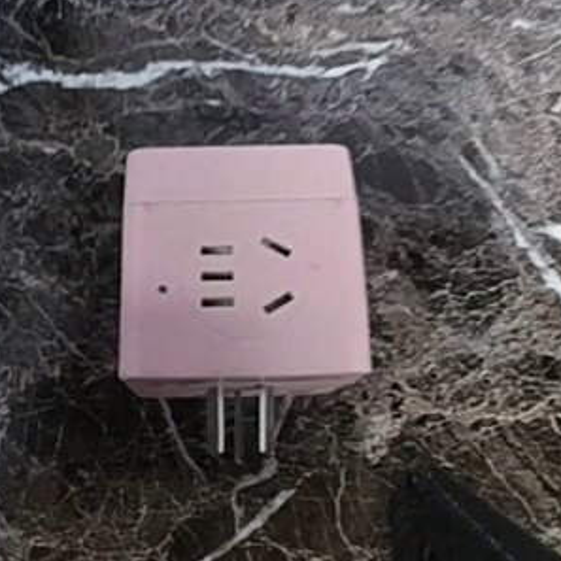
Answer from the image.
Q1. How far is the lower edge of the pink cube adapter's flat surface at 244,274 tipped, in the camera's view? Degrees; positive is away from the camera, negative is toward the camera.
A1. -14

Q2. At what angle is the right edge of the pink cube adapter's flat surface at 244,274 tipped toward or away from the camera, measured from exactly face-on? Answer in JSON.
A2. {"direction": "away", "degrees": 4}

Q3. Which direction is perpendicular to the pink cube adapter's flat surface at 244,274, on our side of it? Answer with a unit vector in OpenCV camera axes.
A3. x=0.13, y=-0.24, z=-0.96

